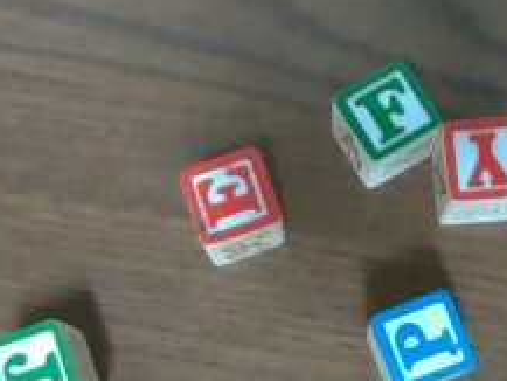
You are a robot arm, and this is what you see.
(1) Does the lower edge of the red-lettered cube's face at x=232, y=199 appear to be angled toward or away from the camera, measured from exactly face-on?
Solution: toward
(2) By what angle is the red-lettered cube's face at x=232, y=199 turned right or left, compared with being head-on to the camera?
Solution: left by 8°
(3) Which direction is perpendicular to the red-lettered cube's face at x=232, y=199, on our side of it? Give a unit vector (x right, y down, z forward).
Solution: [-0.11, -0.32, -0.94]
